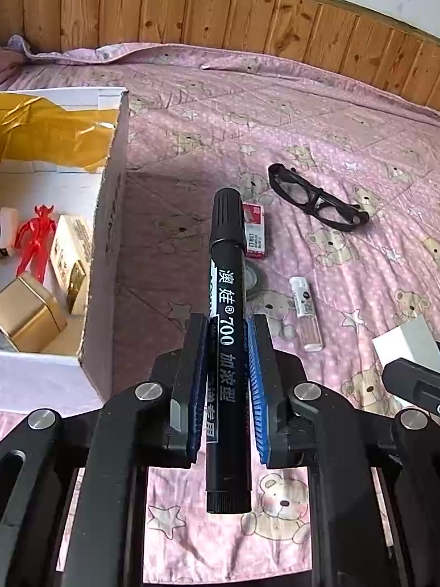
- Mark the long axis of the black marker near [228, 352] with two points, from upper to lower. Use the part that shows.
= [225, 187] and [231, 514]
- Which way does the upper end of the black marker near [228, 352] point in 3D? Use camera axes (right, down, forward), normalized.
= [0.00, -0.88, 0.48]
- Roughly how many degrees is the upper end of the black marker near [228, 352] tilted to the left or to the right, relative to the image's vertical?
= left by 1 deg
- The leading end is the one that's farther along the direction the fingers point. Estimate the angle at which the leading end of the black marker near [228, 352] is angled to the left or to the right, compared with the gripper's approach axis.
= left by 1 deg
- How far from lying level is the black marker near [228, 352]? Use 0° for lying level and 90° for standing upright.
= 4 deg
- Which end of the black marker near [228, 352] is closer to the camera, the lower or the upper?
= lower
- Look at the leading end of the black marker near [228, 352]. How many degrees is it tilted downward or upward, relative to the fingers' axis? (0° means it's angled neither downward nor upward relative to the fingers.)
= up by 36 deg
